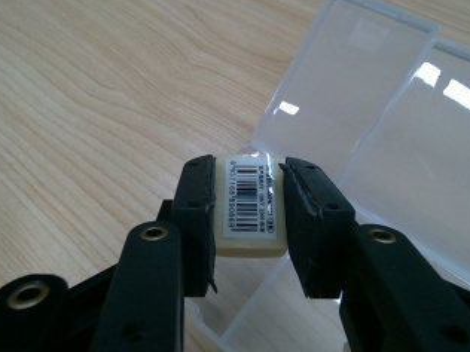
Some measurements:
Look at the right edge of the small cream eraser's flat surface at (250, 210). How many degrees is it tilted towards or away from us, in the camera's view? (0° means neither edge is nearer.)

8° away from us

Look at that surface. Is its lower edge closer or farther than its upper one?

closer

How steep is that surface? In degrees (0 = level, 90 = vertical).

7°

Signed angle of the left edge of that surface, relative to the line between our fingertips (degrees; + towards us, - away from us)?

2

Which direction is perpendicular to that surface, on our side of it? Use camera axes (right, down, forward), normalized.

[0.08, -0.44, -0.90]

